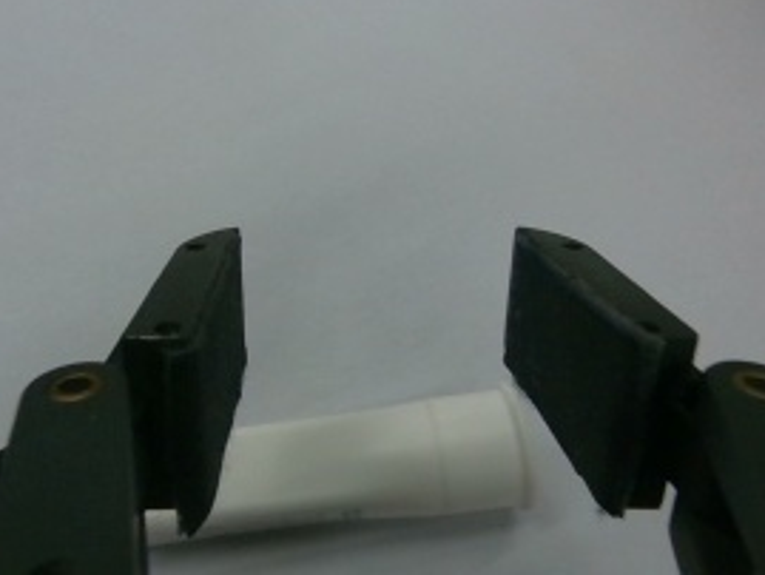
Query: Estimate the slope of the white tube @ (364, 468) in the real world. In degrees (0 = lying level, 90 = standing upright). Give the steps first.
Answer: Ends: right (535, 443); left (194, 491)
Axis, left to right (right, down, forward): [0.99, -0.16, 0.02]
Up: [0.01, -0.47, -0.88]
Result: 4 degrees
